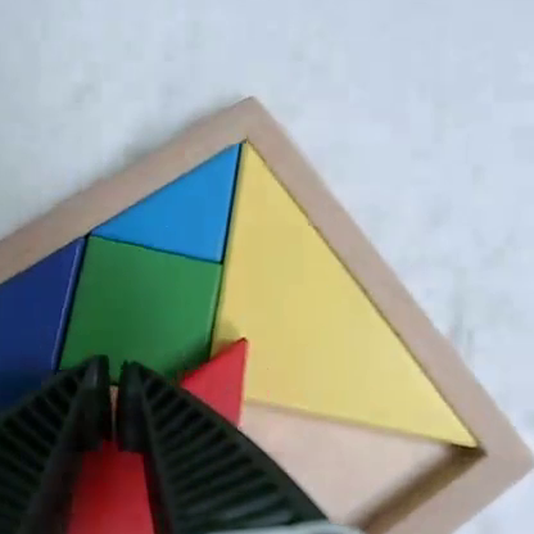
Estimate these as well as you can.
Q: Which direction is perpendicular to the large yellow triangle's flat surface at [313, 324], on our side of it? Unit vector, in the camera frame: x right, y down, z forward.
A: (0.32, -0.23, -0.92)
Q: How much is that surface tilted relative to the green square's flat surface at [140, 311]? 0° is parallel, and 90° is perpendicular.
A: 1 degree.
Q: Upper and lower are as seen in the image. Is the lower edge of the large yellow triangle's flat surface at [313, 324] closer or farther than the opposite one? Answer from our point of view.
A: Closer.
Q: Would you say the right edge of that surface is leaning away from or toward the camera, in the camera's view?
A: Away.
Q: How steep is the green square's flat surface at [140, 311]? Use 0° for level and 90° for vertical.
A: 2 degrees.
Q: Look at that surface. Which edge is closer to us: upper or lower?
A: Lower.
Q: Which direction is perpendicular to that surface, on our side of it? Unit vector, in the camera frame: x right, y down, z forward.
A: (0.29, -0.24, -0.93)
